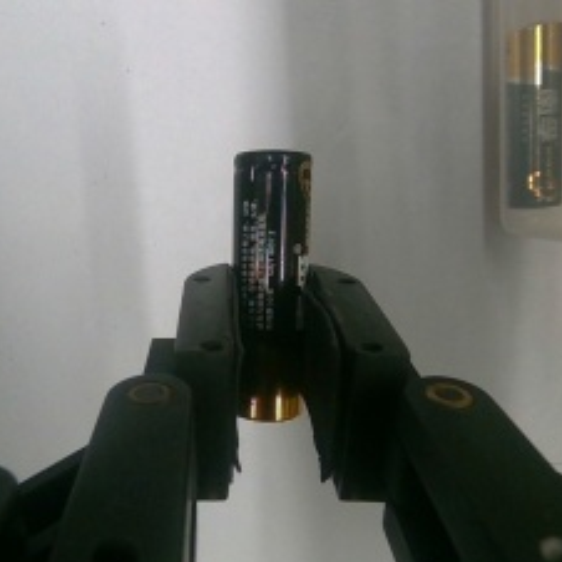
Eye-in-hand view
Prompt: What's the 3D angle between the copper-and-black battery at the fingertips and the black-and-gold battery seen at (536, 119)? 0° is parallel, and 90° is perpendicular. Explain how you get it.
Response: Ends: upper (271, 152); lower (270, 419)
Axis, lower to upper (right, down, forward): (0.00, -0.99, -0.16)
Other ends: upper (539, 24); lower (532, 207)
Other axis, lower to upper: (-0.04, -0.99, -0.16)
Result: 3°.

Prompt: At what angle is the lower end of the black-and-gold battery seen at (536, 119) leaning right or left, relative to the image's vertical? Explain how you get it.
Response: Ends: lower (532, 207); upper (539, 24)
Result: Left by 2°.

